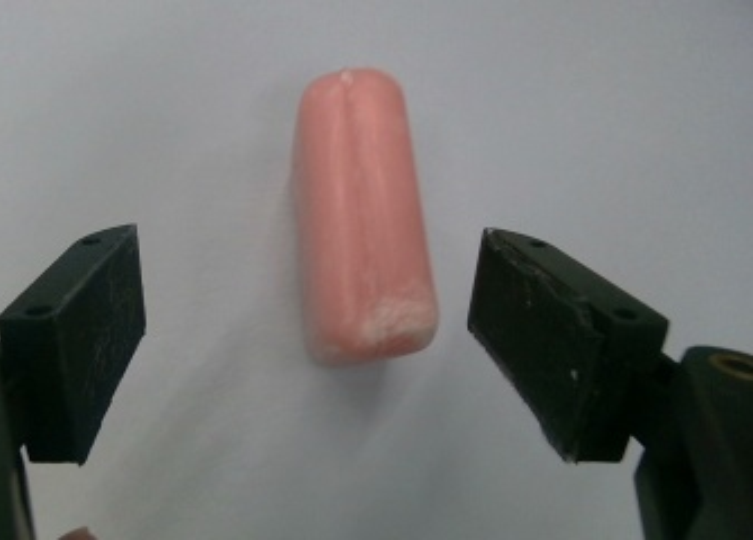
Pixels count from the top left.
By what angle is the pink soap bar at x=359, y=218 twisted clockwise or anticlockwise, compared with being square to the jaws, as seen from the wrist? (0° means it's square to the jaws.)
5 degrees anticlockwise
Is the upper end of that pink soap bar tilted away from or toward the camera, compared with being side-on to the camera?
away
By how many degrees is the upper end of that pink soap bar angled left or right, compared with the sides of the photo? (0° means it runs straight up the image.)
7 degrees left
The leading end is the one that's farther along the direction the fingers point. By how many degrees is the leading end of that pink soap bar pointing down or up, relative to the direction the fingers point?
59 degrees up
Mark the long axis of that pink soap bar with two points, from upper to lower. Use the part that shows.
x=340, y=71 and x=377, y=360
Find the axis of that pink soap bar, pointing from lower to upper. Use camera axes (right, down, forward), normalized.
x=-0.13, y=-0.97, z=0.22
